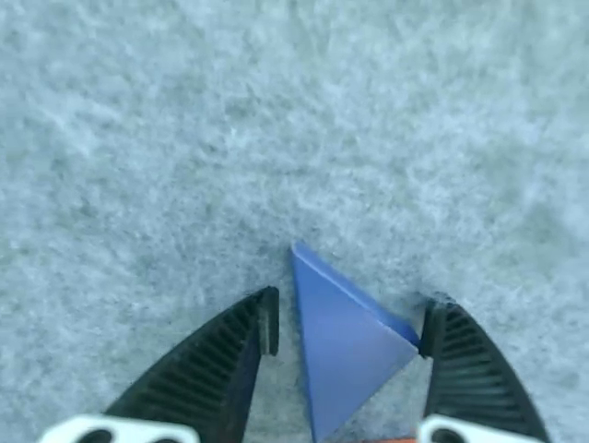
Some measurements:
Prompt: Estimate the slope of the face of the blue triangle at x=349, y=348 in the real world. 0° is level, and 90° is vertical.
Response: 5°

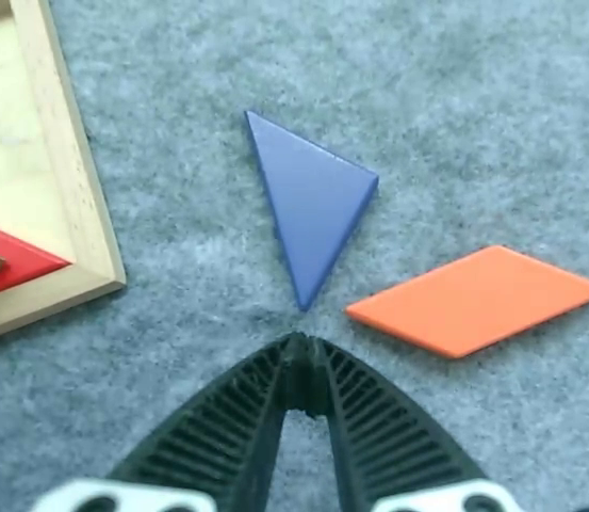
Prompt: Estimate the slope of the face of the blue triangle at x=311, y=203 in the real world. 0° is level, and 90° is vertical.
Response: 1°

